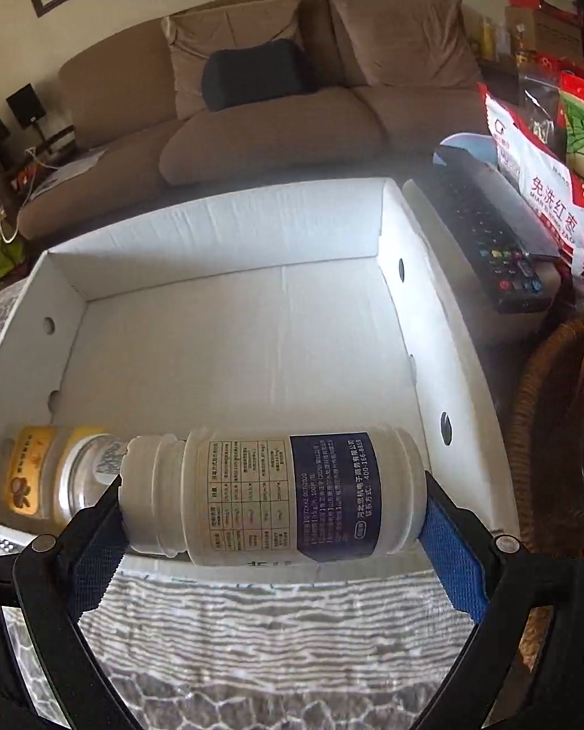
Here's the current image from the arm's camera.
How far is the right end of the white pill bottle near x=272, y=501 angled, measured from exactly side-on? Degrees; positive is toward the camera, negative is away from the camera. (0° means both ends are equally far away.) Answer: 0
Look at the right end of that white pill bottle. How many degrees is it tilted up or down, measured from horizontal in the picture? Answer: 1° up.
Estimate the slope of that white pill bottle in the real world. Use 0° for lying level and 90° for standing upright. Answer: 11°.
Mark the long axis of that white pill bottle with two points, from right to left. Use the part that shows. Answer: x=426, y=490 and x=119, y=495
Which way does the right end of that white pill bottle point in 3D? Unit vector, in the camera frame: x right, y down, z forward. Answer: x=1.00, y=-0.02, z=0.06
